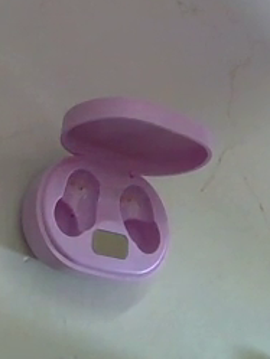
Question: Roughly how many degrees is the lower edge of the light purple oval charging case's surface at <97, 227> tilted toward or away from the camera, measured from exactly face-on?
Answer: toward the camera by 16 degrees

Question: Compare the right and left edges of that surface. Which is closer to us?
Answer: the left edge

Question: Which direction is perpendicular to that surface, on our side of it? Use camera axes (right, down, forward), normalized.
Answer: x=0.57, y=-0.30, z=-0.76

